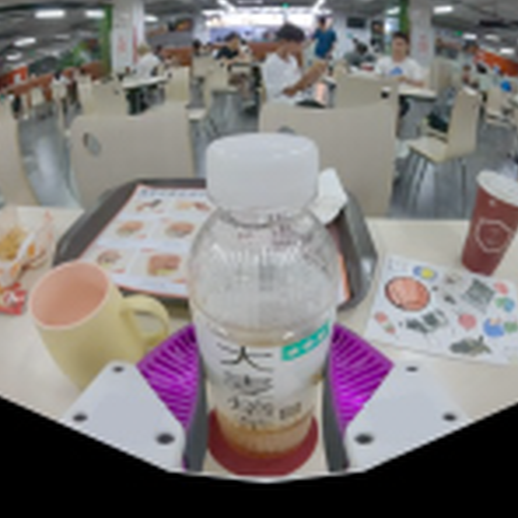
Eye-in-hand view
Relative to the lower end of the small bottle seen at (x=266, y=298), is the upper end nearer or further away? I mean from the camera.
nearer

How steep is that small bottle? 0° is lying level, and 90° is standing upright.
76°

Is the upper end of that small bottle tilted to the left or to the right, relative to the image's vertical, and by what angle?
to the left by 2°

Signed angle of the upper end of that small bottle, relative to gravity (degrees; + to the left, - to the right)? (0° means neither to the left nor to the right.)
2

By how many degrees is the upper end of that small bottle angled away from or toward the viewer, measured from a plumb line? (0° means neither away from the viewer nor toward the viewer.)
away from the viewer by 14°

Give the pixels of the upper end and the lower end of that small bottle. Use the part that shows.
(x=262, y=134) and (x=271, y=457)

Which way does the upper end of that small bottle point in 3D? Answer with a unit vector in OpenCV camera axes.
(-0.03, -0.90, -0.43)

